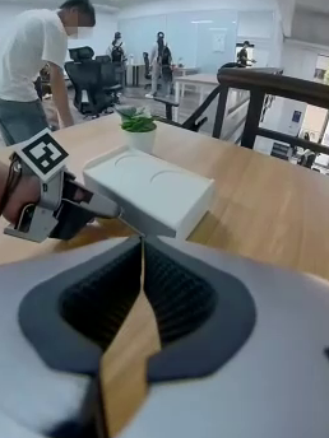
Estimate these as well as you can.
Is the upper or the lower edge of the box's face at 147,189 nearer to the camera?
Lower.
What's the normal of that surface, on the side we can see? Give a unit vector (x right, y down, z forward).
(0.04, -0.65, -0.76)
